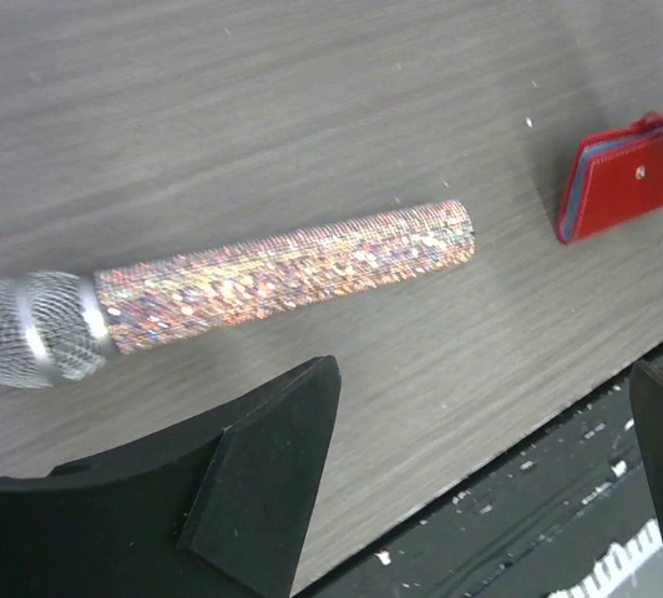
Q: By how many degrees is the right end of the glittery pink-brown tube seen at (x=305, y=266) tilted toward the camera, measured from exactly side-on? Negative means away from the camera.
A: -12
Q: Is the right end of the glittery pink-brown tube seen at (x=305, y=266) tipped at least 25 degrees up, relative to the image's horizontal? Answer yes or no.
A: no
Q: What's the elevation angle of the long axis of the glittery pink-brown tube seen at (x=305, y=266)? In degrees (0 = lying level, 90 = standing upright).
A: 2 degrees
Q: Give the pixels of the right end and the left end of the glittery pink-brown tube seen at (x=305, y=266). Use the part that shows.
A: (x=471, y=224) and (x=104, y=318)
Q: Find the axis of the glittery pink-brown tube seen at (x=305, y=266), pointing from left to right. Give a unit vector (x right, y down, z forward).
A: x=0.94, y=-0.28, z=0.21
